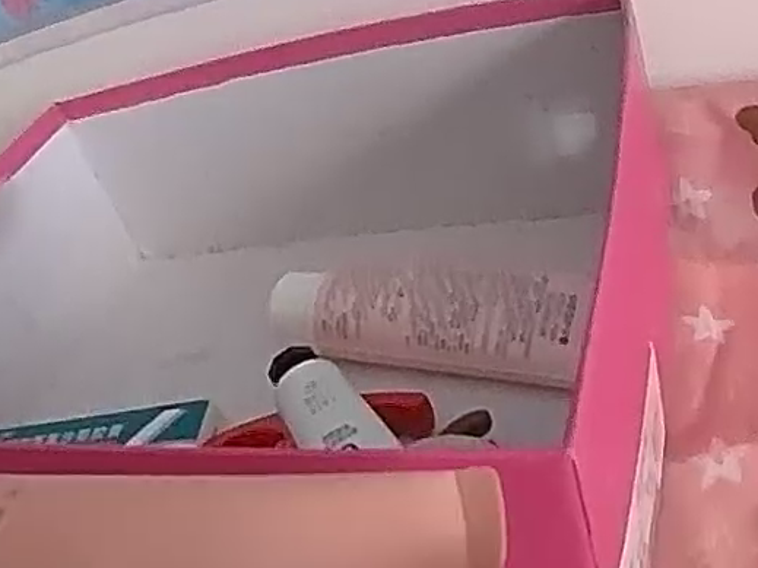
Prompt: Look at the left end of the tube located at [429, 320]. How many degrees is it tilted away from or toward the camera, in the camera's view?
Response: away by 22°

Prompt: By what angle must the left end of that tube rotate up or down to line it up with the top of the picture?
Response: turn it down by 5°

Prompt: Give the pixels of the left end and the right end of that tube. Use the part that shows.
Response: [270, 306] and [587, 335]

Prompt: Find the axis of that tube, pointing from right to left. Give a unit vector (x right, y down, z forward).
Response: x=-0.91, y=-0.06, z=0.42

